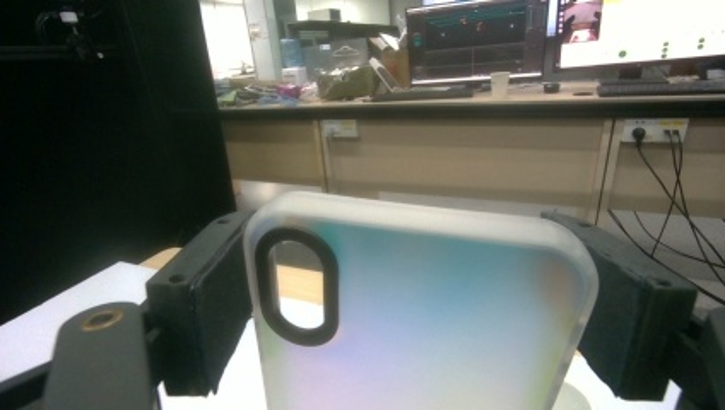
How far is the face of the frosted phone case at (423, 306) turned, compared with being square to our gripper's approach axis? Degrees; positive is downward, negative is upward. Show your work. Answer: Normal (right, down, forward): (-0.16, 0.36, -0.92)
Fingers: (0.00, -0.31, 0.95)
Result: 4
